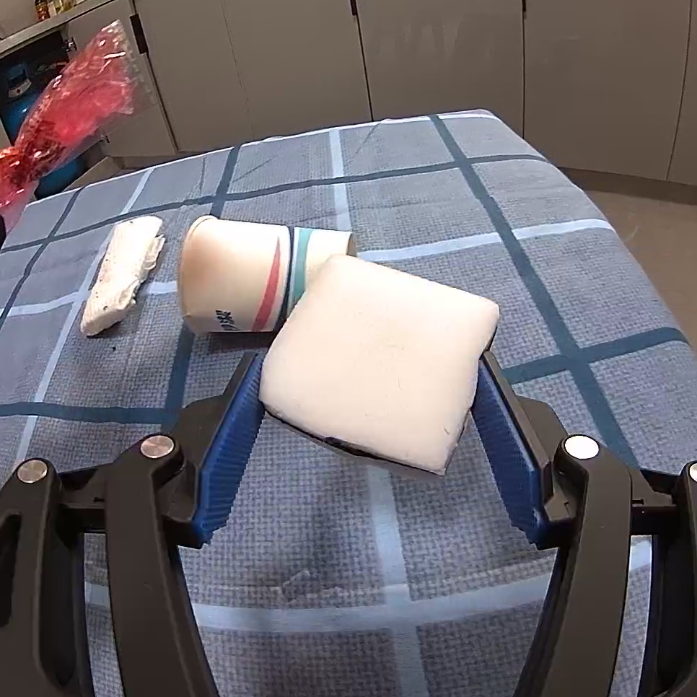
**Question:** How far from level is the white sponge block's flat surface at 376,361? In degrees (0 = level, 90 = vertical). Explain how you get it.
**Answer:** Normal (right, down, forward): (-0.11, -0.48, -0.87)
Up: (-0.16, -0.62, -0.77)
Result: 10°.

